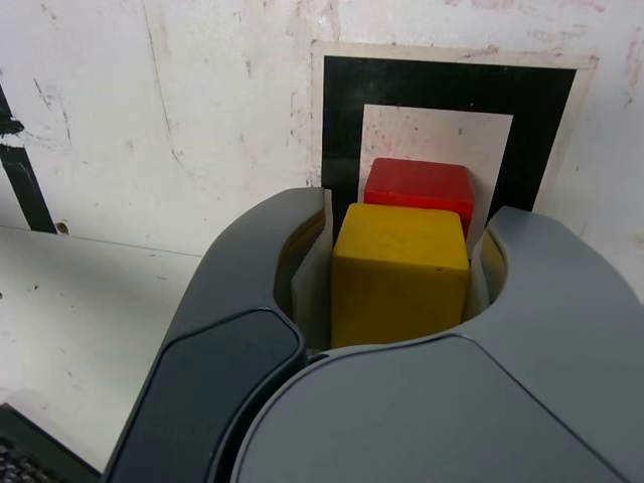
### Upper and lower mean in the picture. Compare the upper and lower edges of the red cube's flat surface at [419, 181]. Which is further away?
Upper.

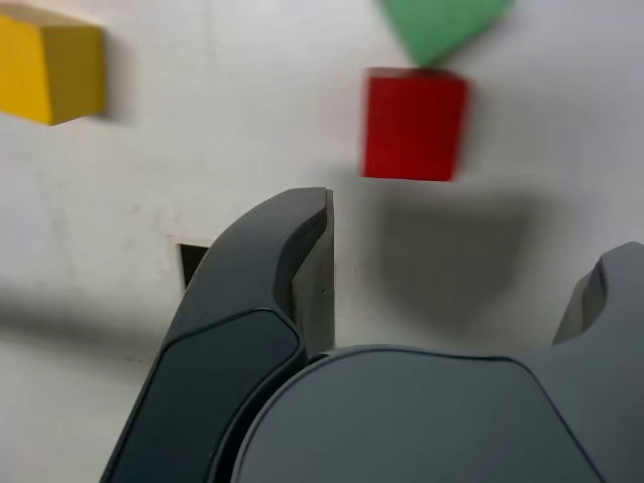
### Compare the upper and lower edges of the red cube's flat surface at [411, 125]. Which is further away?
Lower.

